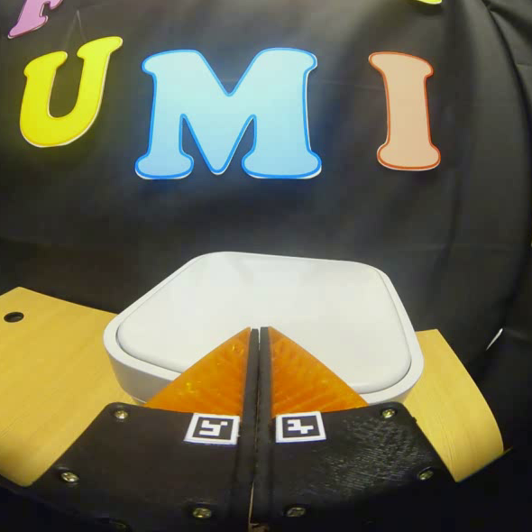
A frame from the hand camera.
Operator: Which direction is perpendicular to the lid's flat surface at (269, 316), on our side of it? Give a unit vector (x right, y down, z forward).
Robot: x=0.06, y=-0.92, z=-0.40
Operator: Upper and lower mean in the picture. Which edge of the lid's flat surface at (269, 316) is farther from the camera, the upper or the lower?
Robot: Upper
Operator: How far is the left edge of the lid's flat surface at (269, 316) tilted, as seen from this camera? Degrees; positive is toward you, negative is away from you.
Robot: 7
